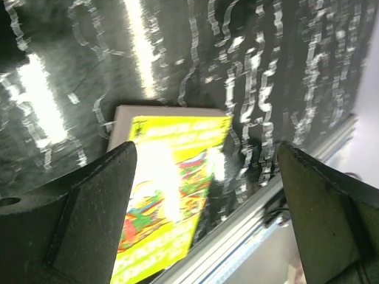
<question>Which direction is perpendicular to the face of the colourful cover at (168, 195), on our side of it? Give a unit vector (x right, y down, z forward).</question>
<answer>(0.65, 0.43, -0.63)</answer>
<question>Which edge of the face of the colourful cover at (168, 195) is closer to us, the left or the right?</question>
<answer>The left edge</answer>
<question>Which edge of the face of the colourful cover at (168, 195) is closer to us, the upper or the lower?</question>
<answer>The upper edge</answer>
